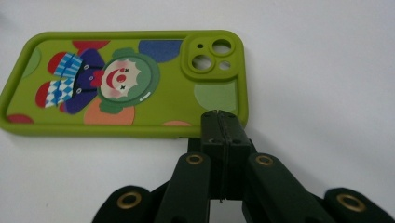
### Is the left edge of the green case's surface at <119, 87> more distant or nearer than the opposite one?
More distant.

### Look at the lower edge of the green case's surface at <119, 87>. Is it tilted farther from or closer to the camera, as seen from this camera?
Closer.

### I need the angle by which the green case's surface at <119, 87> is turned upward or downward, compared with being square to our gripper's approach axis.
Up by 39°.

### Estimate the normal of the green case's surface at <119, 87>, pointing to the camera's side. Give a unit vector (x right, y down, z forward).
(-0.07, -0.38, -0.92)

